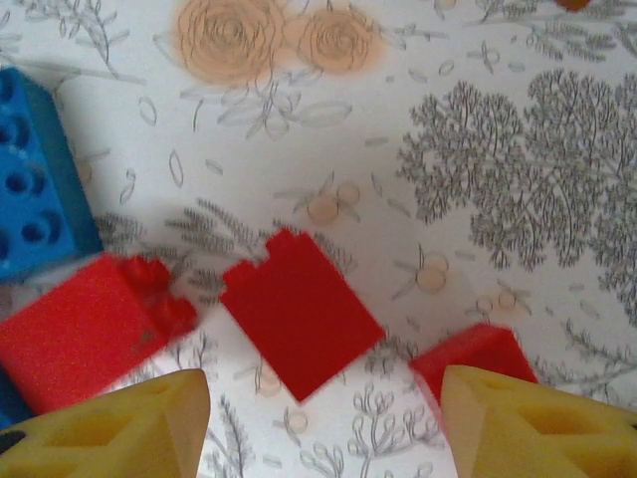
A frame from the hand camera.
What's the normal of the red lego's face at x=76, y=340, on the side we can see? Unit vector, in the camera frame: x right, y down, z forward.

[0.08, -0.10, -0.99]

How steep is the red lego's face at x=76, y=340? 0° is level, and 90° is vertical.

1°

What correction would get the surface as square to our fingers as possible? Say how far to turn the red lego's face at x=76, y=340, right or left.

Turn it left by 6°

